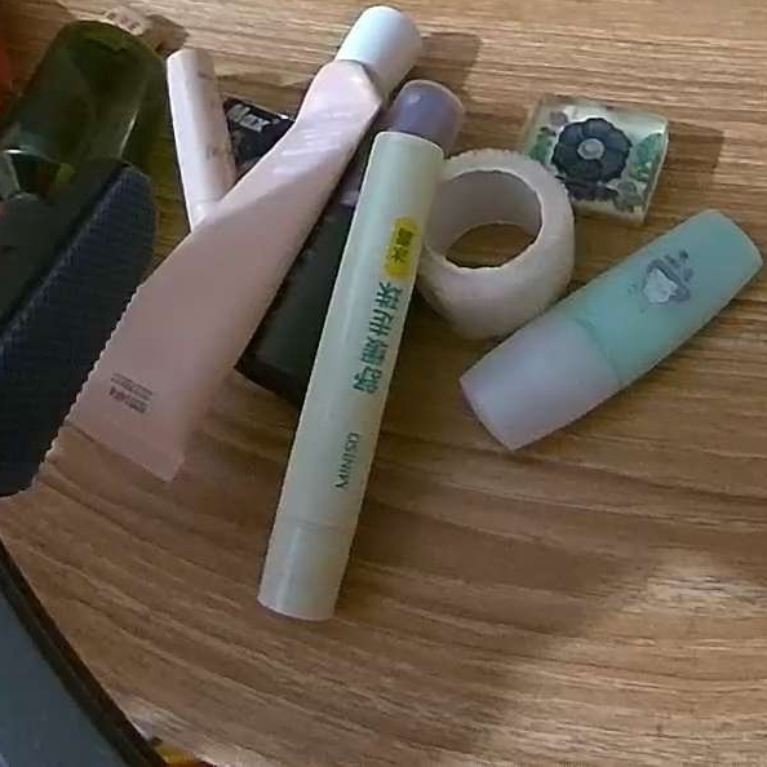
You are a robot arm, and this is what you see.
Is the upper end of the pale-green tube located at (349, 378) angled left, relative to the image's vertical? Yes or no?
no
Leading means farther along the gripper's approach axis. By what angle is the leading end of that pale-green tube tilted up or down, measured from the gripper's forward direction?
43° up
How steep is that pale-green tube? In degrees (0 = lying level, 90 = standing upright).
16°
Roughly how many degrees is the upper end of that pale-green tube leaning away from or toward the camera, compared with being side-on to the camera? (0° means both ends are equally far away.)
1° toward the camera
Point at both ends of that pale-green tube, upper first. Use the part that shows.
(407, 134) and (295, 617)
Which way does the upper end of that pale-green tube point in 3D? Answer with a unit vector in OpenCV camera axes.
[0.22, -0.98, -0.02]
